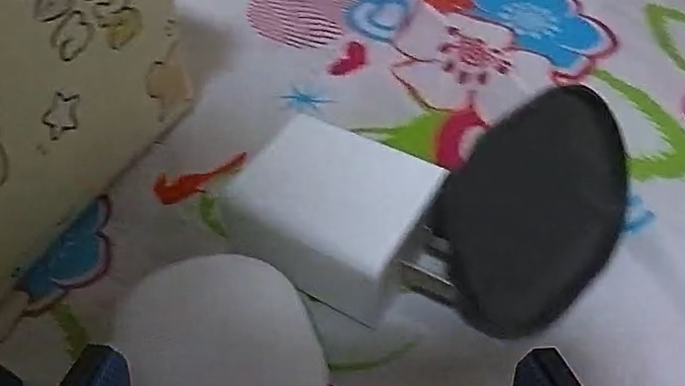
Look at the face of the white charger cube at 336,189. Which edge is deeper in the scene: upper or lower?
upper

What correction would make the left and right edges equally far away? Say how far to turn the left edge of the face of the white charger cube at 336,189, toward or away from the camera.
turn it 3° toward the camera

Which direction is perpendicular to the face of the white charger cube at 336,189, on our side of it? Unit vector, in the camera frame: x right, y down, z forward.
x=-0.03, y=-0.66, z=-0.75

